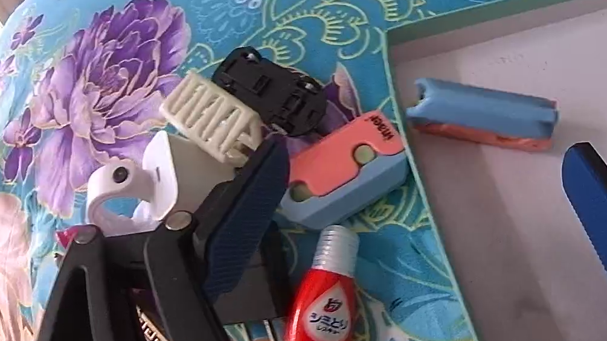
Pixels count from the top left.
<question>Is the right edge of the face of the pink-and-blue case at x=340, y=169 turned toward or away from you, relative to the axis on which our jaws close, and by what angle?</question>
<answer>Toward by 2°</answer>
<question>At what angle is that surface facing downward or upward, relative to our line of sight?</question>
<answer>Up by 20°</answer>
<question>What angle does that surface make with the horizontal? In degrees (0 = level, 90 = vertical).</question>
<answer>1°</answer>
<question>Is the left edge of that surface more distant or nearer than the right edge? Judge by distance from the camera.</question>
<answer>More distant</answer>
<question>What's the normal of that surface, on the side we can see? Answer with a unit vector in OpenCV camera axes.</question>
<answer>x=-0.30, y=-0.33, z=-0.90</answer>
